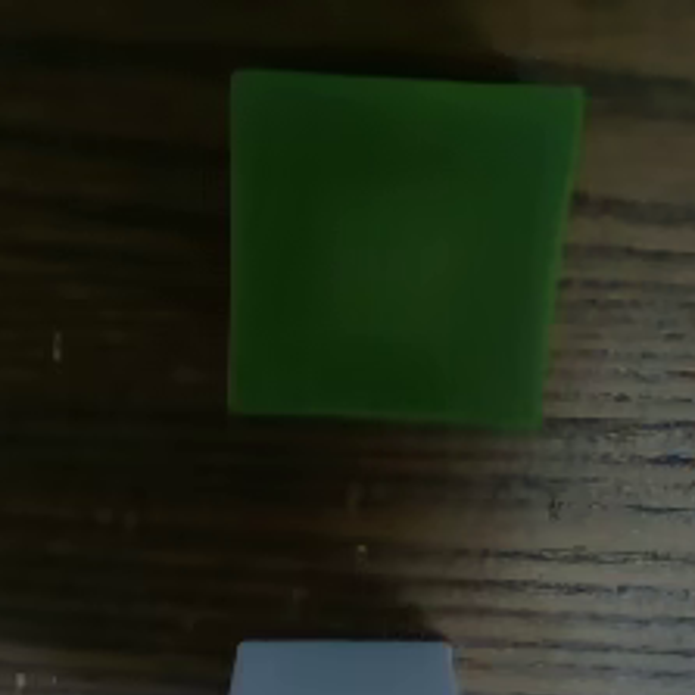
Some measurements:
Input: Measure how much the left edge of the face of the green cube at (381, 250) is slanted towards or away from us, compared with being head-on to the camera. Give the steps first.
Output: Normal (right, down, forward): (0.03, 0.21, -0.98)
Result: 4 degrees towards
